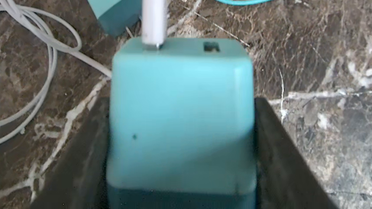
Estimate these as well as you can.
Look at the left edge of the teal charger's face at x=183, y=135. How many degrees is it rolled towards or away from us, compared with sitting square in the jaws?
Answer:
away by 2°
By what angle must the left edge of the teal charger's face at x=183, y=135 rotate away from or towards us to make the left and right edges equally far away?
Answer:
turn it towards us by 1°
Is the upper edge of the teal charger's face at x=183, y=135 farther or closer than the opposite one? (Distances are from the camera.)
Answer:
closer
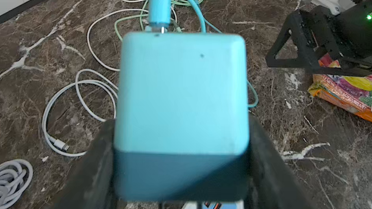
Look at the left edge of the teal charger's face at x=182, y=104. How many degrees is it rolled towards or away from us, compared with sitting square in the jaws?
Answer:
0°
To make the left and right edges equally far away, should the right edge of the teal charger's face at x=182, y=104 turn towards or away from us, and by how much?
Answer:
turn it towards us by 1°
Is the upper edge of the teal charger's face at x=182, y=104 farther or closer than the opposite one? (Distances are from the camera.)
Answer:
closer
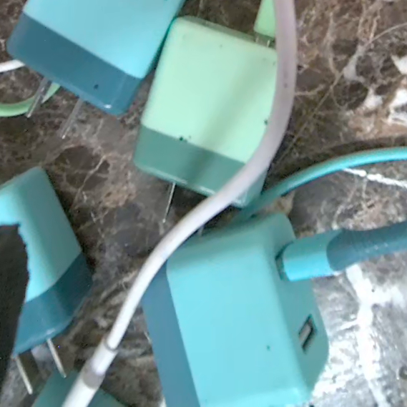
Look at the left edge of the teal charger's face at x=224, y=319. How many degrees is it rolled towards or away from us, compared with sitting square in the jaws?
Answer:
away by 24°
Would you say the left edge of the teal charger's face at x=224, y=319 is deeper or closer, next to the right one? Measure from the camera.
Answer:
deeper
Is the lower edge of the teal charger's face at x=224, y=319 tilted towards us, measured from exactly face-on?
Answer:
no
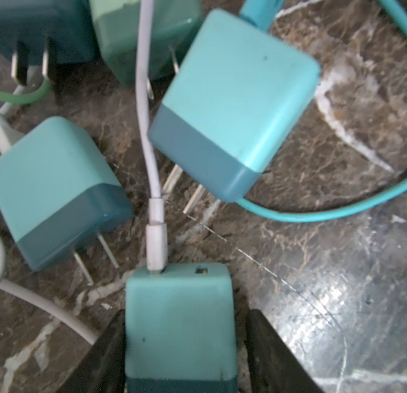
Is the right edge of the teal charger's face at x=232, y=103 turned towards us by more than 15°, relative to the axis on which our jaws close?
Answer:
yes
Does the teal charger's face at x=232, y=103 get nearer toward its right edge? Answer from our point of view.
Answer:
yes
